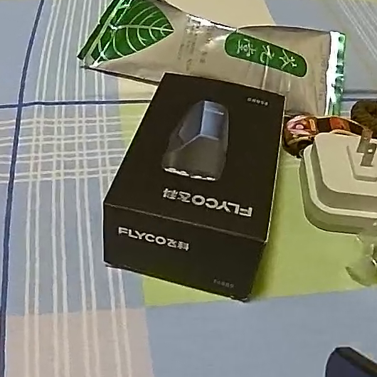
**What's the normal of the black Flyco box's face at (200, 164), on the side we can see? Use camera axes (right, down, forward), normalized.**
x=0.10, y=-0.71, z=-0.70

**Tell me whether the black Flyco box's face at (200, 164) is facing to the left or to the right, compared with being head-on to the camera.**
To the right

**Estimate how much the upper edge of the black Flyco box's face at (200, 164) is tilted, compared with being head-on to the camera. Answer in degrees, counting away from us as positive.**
48

